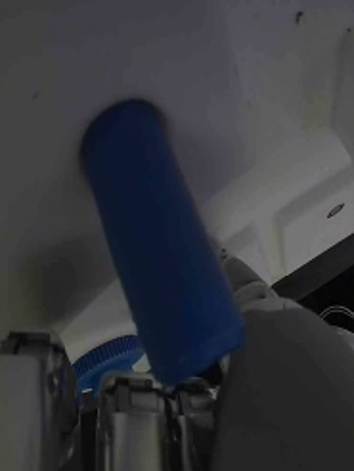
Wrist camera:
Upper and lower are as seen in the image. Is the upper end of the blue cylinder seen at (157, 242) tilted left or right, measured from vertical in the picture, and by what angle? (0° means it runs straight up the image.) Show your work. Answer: Ends: upper (103, 111); lower (210, 365)
Result: 23 degrees left
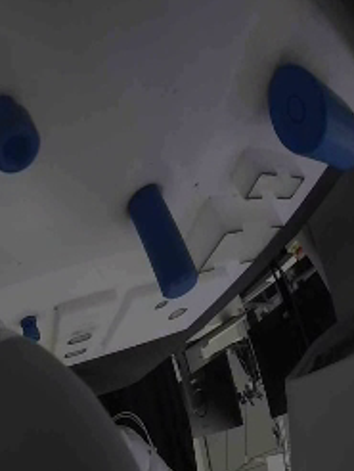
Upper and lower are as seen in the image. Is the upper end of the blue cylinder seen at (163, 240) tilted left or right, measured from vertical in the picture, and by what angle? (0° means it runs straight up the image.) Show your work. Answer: Ends: upper (138, 190); lower (184, 293)
Result: 24 degrees left
